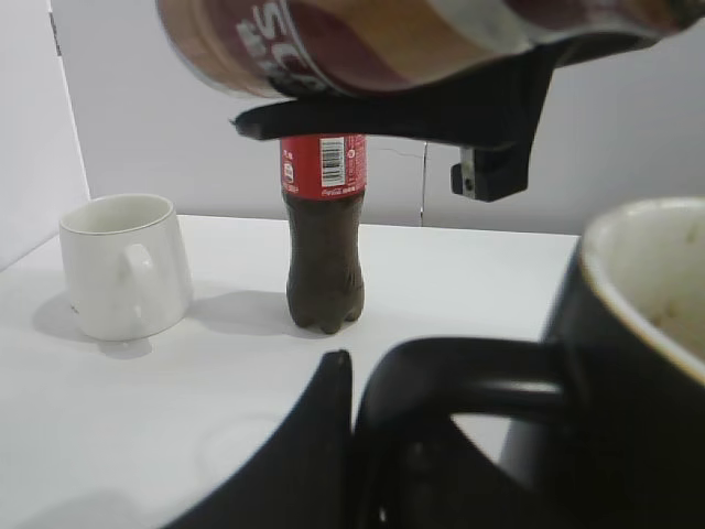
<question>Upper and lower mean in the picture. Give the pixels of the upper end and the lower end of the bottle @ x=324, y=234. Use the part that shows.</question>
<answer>x=324, y=134 and x=325, y=333</answer>
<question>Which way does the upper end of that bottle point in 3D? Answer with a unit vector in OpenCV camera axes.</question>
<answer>(0.01, -0.89, -0.46)</answer>
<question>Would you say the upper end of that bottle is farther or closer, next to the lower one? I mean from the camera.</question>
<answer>closer</answer>
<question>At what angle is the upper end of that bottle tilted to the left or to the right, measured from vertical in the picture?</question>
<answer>0°</answer>
